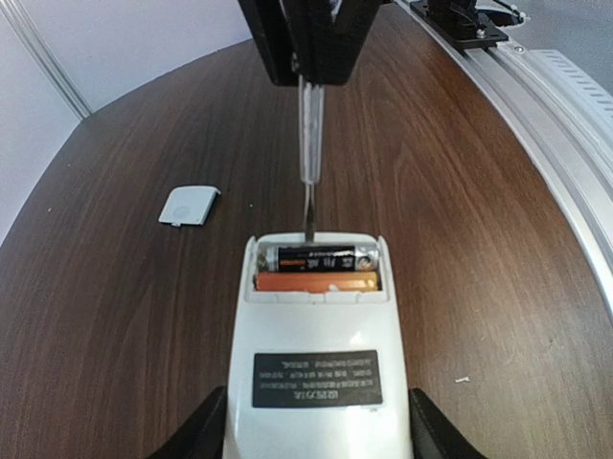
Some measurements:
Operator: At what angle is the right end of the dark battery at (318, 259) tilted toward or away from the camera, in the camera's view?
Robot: Toward the camera by 1 degree.
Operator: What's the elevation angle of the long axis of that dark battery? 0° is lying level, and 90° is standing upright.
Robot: 15 degrees.
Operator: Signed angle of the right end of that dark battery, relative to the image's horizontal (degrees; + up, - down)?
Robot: 0
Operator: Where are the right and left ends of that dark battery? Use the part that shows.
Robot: (379, 258) and (258, 259)
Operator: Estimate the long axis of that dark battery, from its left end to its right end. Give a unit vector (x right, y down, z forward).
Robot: x=1.00, y=-0.01, z=-0.05
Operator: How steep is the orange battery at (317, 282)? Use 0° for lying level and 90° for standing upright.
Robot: 18 degrees.
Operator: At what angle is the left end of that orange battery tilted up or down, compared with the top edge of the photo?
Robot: 0 degrees.
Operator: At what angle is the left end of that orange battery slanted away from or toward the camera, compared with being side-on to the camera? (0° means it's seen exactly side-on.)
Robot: Toward the camera by 2 degrees.
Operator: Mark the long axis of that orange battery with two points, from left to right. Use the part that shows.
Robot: (256, 282) and (377, 282)
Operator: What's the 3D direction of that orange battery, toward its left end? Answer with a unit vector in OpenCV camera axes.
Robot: x=-1.00, y=0.00, z=-0.01
